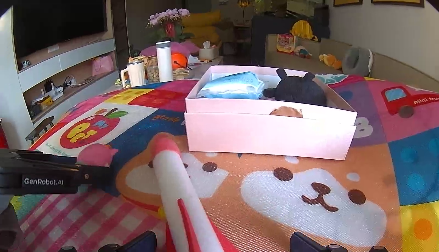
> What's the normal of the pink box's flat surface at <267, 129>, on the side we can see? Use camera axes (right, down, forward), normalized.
x=-0.10, y=0.43, z=-0.90
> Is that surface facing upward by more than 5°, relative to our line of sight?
no
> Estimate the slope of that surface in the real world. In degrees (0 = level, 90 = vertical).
88°
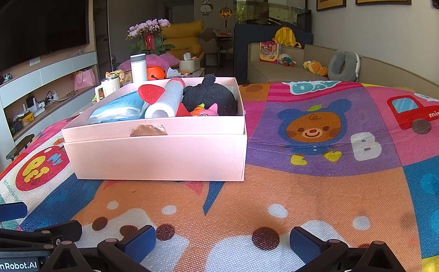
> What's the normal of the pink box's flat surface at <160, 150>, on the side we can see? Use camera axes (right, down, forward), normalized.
x=-0.03, y=0.41, z=-0.91
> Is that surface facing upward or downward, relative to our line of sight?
down
